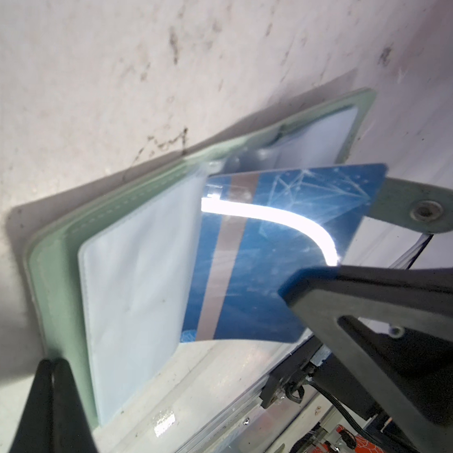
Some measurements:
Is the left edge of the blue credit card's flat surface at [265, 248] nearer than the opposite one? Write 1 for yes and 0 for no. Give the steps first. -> Normal (right, down, forward): x=0.43, y=0.51, z=-0.74
Result: 1
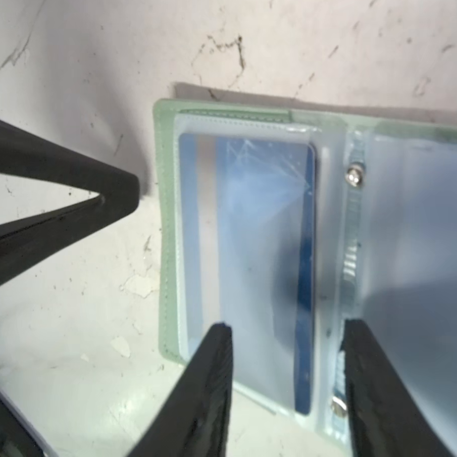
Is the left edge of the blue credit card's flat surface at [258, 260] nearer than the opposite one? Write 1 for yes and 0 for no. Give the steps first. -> Normal (right, down, forward): x=-0.65, y=0.29, z=-0.70
Result: 0
